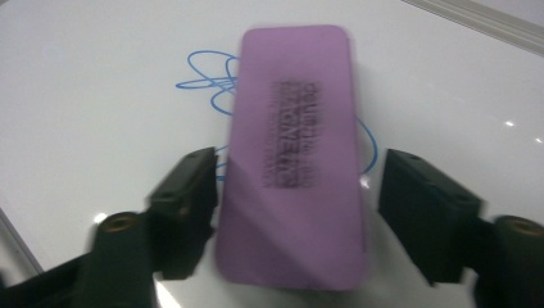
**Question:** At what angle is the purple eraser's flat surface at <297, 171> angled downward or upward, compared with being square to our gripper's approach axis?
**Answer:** 37 degrees upward

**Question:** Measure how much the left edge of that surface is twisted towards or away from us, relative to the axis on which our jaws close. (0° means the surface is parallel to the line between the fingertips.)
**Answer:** 7 degrees away from us

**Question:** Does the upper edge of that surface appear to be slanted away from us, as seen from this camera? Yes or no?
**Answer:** yes

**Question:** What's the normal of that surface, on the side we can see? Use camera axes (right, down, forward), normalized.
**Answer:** [-0.10, -0.32, -0.94]

